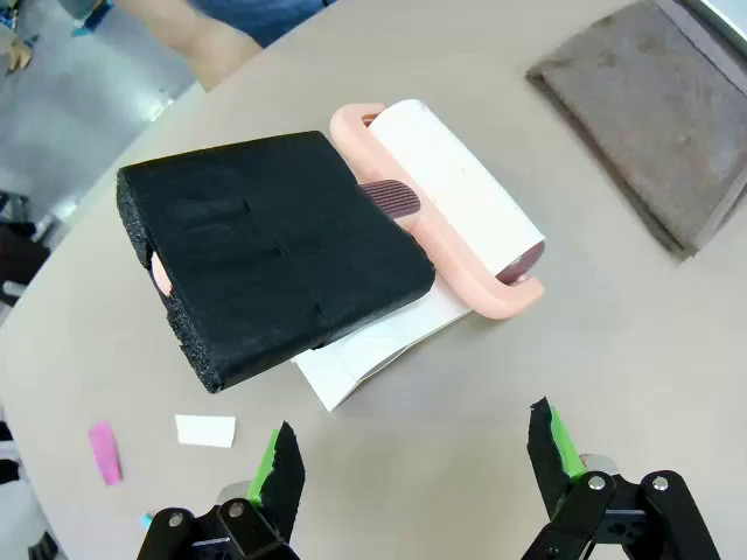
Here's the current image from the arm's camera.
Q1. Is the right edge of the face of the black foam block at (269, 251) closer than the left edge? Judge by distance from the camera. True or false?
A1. False.

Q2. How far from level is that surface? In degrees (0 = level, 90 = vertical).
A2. 44 deg.

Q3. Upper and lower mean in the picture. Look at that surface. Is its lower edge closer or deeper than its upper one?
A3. Closer.

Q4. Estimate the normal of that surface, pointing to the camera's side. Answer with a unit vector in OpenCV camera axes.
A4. [0.43, -0.53, -0.73]

